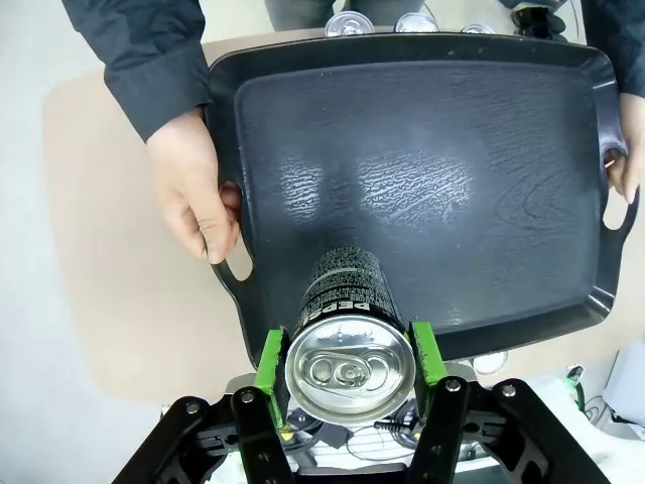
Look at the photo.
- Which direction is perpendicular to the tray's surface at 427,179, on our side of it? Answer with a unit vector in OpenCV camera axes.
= x=-0.03, y=0.24, z=-0.97
